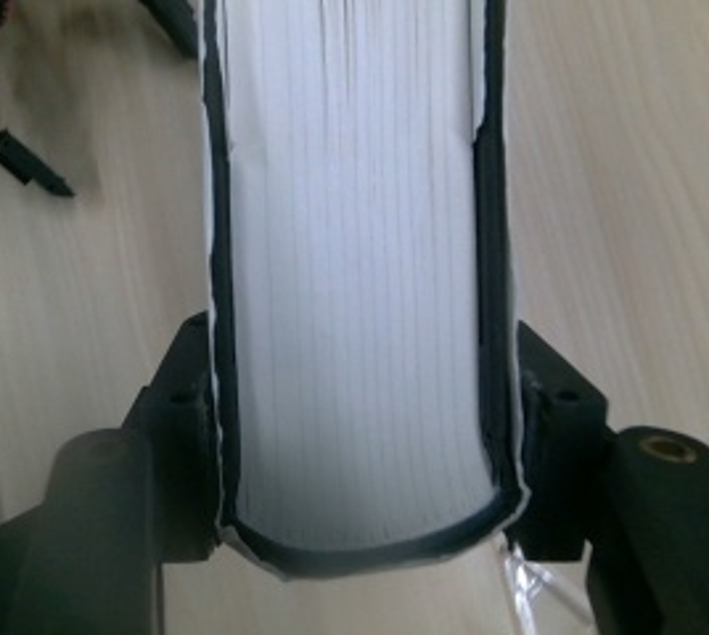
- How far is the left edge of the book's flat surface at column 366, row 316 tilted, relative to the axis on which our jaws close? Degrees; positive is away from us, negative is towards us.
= 3
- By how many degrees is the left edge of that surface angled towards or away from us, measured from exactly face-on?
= 4° towards.
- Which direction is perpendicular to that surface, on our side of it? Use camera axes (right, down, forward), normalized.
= (0.05, 0.04, -1.00)
